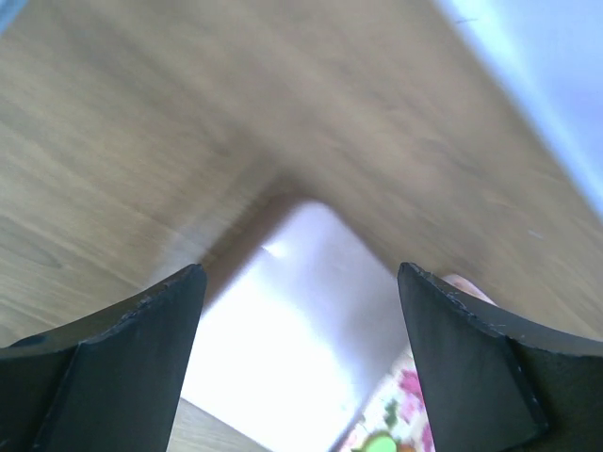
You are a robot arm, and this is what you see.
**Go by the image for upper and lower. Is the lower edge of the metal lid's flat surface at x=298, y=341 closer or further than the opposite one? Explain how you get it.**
Normal (right, down, forward): [0.36, 0.15, -0.92]
Result: further

